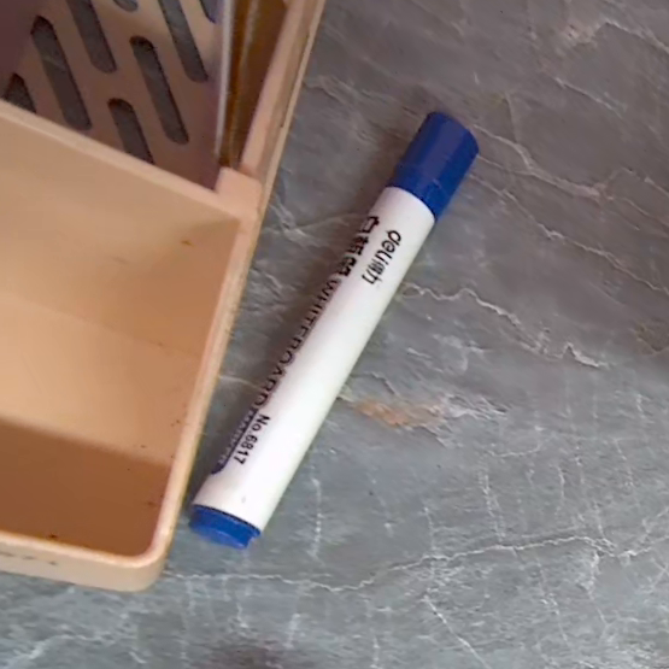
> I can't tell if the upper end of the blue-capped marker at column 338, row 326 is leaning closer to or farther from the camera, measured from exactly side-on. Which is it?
farther from the camera
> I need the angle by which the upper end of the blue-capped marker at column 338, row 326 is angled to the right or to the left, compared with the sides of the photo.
30 degrees to the right
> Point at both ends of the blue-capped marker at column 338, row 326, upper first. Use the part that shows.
column 456, row 120 and column 216, row 542
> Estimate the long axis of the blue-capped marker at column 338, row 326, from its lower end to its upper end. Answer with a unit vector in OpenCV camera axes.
x=0.45, y=-0.81, z=0.39
